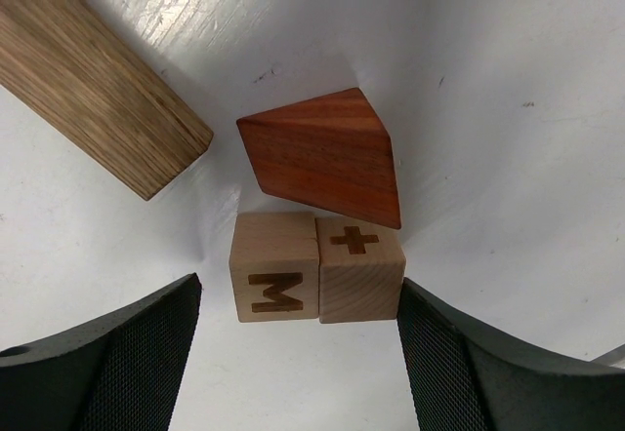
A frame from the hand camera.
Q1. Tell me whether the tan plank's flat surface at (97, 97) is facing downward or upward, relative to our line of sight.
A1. Down.

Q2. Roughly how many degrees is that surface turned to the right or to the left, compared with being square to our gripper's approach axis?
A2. 6° right.

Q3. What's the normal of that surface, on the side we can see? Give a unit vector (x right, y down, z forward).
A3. (0.08, 0.52, -0.85)

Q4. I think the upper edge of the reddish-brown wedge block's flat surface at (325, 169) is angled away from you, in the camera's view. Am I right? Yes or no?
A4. No.

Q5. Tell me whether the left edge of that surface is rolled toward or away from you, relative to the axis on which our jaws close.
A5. Away.

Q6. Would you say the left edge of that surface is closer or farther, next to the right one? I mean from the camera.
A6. Farther.

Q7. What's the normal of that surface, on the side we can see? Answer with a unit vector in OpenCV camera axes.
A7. (-0.64, 0.54, -0.55)

